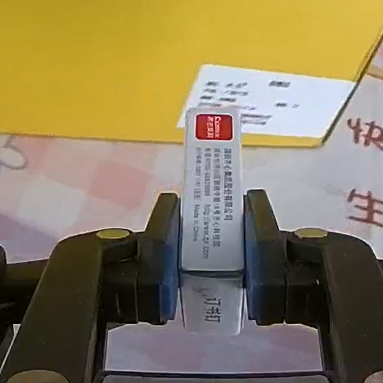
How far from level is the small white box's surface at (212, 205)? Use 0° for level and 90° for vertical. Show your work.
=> Normal (right, down, forward): x=0.01, y=-0.63, z=-0.77
Up: x=0.25, y=-0.60, z=-0.76
Result: 14 degrees
